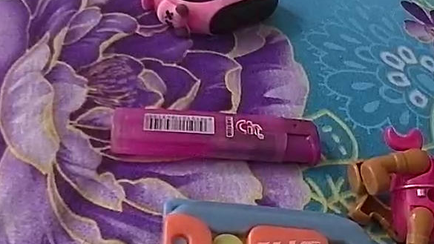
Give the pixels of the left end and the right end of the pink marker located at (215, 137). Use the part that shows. (108, 135) and (322, 143)
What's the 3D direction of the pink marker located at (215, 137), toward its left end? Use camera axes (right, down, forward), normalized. x=-0.99, y=-0.04, z=-0.12
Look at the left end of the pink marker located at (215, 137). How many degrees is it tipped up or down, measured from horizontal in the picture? Up by 2 degrees
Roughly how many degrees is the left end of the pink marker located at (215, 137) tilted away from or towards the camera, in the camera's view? Towards the camera by 7 degrees
